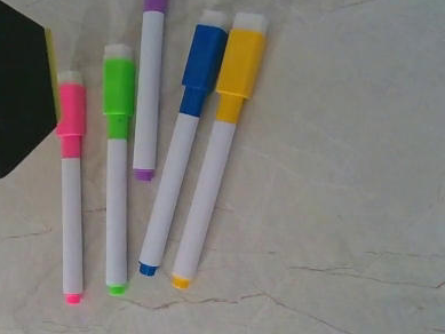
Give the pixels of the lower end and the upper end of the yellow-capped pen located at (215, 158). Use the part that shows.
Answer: (179, 288) and (255, 14)
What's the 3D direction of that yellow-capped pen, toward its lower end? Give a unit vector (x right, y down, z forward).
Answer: [-0.26, 0.96, 0.10]
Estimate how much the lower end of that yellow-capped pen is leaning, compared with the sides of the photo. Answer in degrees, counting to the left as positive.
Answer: 15
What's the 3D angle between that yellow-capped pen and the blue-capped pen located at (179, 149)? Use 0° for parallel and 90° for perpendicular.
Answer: 2°
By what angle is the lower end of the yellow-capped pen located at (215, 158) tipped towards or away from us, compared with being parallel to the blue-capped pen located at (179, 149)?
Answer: 1° towards
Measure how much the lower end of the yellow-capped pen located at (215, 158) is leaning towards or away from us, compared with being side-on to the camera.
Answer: 6° away
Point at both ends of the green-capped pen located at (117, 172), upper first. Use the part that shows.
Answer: (119, 45) and (115, 294)
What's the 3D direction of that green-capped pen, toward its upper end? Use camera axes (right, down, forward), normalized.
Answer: [0.05, -0.99, -0.11]
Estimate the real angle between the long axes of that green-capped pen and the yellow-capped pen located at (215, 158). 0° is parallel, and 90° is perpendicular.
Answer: 12°
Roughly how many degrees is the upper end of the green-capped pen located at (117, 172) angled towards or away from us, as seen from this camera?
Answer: 8° towards
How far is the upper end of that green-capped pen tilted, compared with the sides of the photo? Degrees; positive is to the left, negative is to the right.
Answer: -1
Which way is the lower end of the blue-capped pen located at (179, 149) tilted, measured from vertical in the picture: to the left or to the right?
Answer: left
